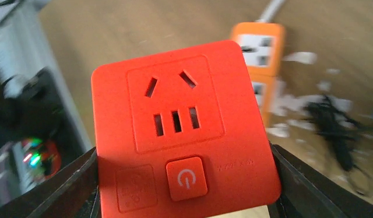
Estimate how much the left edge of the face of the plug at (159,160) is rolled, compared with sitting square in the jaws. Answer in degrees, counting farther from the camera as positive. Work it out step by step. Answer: Normal (right, down, forward): (-0.06, -0.16, -0.99)
Line between the fingertips: (1.00, -0.01, -0.01)
Result: 2
